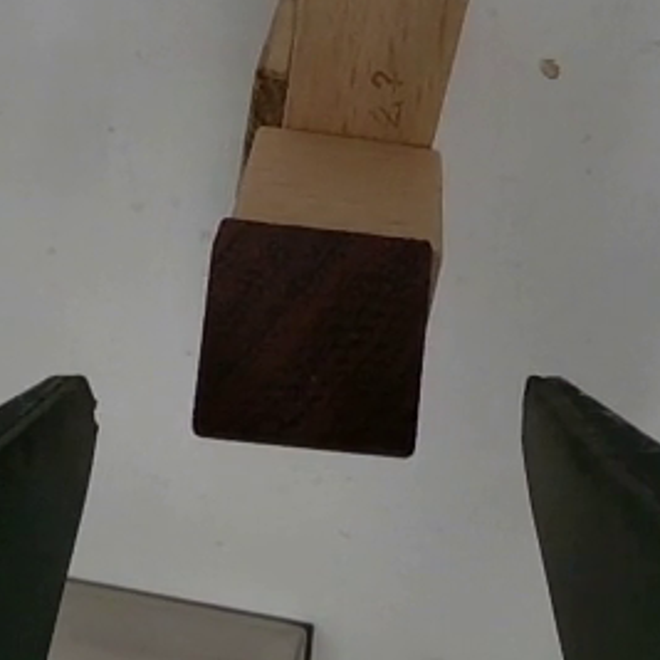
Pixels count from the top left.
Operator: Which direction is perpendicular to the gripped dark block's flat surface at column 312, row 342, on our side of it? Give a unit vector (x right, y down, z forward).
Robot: (0.02, 0.22, -0.97)
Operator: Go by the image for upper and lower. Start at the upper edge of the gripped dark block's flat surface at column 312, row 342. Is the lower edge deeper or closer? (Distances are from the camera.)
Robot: Deeper.
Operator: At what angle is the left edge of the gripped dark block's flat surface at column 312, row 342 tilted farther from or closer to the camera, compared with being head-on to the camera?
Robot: 0 degrees.
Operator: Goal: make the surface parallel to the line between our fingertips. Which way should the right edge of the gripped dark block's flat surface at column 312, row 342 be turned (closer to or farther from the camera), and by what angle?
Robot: Turn it closer to the camera by 2 degrees.
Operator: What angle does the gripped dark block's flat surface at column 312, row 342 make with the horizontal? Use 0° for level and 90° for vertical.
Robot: 28 degrees.
